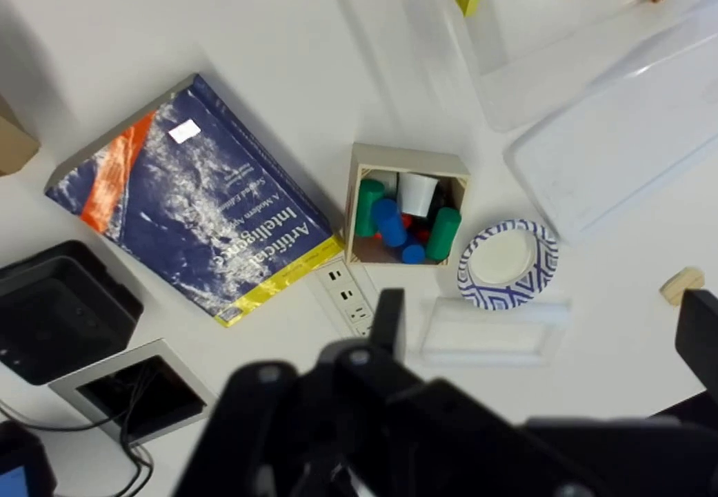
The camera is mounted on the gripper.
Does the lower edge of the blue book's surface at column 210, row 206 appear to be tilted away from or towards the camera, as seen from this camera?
away
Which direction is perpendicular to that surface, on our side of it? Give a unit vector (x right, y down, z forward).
[0.13, 0.49, -0.86]
